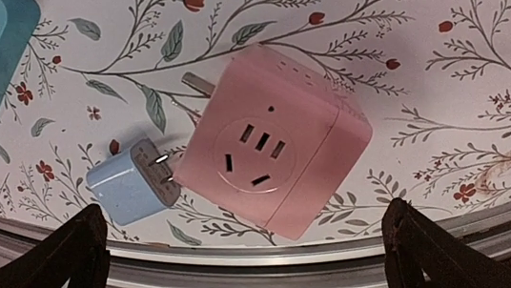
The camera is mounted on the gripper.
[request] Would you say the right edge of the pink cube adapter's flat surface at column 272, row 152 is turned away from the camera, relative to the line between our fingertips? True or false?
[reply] false
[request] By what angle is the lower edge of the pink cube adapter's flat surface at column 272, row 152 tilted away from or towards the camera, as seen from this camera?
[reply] 24° away
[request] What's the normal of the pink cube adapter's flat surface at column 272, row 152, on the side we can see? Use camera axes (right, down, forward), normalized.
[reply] (-0.15, 0.37, -0.92)
